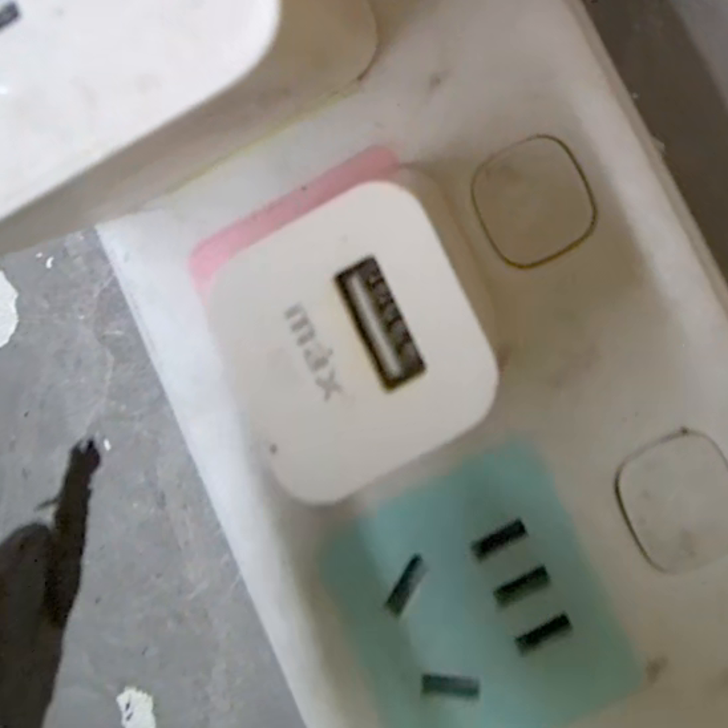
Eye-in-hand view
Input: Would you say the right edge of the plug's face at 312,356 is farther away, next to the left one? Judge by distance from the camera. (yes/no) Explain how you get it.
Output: Normal (right, down, forward): (-0.10, 0.18, -0.98)
Result: no
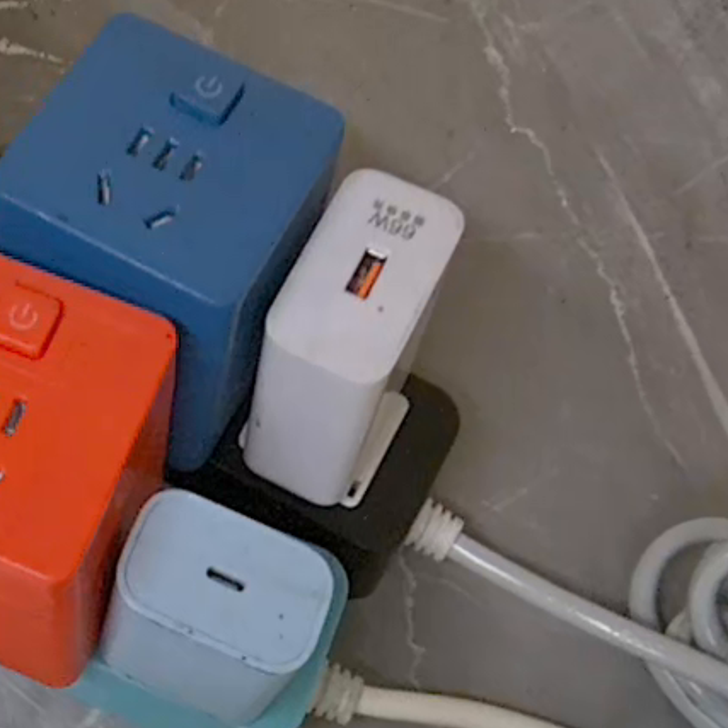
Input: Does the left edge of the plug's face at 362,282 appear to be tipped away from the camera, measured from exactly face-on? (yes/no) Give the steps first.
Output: Normal (right, down, forward): (0.21, -0.51, -0.83)
Result: no
